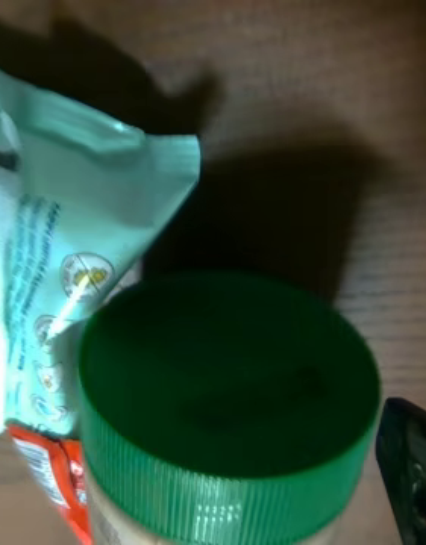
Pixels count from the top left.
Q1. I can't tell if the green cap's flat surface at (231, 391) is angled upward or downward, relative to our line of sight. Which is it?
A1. upward

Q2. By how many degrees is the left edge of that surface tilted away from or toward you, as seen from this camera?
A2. toward me by 8 degrees

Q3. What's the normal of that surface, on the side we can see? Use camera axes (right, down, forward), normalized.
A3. [0.08, -0.75, -0.66]

